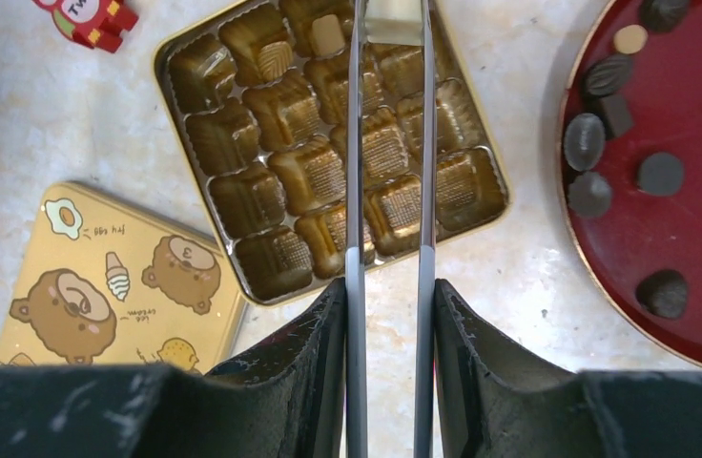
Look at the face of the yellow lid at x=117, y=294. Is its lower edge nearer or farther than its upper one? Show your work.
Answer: Normal (right, down, forward): [-0.24, 0.09, -0.97]
Result: farther
